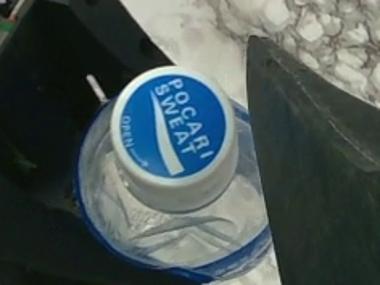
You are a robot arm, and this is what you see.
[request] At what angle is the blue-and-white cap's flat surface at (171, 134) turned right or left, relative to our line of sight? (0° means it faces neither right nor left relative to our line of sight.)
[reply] left by 6°
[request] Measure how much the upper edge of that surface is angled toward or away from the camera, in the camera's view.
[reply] away by 15°
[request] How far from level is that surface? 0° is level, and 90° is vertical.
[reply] 22°
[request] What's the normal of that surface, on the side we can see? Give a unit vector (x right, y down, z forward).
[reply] x=-0.07, y=-0.24, z=-0.97
